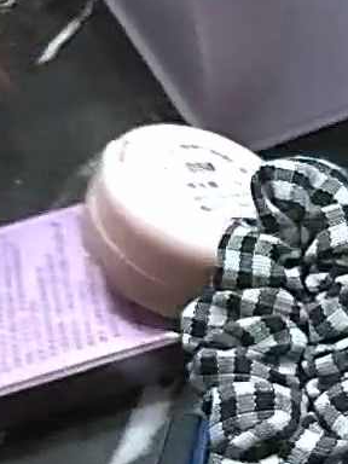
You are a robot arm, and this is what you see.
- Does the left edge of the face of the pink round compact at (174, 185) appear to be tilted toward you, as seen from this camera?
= no
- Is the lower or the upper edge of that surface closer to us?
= the lower edge
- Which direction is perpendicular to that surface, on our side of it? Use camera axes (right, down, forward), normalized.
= [-0.11, -0.68, -0.73]
